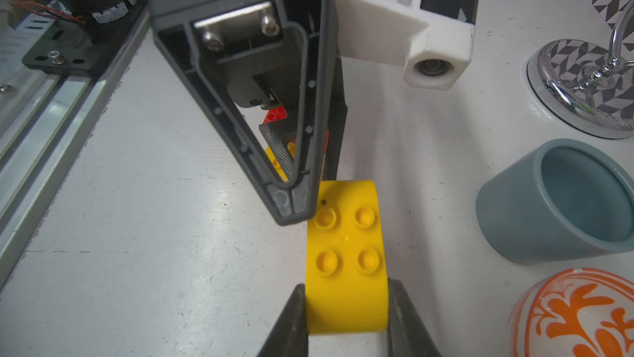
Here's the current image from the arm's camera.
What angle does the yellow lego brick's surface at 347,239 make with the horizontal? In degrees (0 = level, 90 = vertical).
4 degrees
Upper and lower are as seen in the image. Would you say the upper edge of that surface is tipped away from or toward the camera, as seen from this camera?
away from the camera
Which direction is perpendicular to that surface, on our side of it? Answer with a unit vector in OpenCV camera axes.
(-0.01, -0.37, -0.93)
